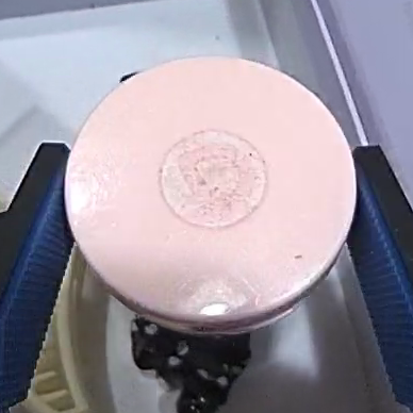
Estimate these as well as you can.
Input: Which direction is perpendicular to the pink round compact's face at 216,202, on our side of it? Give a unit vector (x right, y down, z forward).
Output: x=-0.04, y=-0.30, z=-0.95
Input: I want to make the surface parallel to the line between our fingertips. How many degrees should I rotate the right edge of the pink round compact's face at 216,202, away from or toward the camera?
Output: Turn it 2° away from the camera.
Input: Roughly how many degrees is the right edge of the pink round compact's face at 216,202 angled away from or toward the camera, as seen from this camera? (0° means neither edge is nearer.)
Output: 2° toward the camera.
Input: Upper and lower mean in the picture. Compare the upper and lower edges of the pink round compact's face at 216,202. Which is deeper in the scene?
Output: The upper edge.
